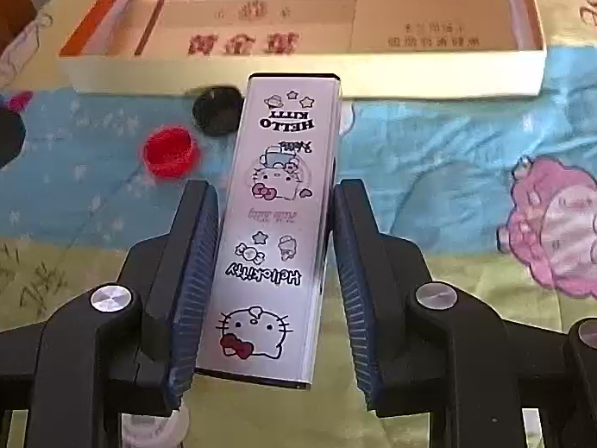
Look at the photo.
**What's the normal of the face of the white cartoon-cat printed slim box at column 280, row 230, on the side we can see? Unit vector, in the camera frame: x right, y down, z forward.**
[-0.04, -0.34, -0.94]

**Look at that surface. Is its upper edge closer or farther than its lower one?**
Farther.

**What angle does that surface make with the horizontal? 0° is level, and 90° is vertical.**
14 degrees.

